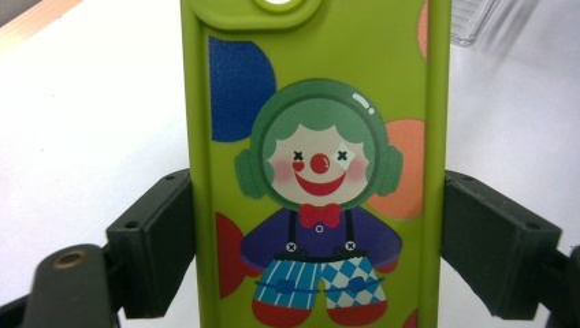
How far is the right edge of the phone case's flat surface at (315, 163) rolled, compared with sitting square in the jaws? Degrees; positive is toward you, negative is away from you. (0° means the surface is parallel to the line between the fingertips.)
-1
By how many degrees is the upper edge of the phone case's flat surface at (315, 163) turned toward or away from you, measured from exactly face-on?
7 degrees toward
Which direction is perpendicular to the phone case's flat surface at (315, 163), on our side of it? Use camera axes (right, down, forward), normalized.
[0.01, 0.12, -0.99]
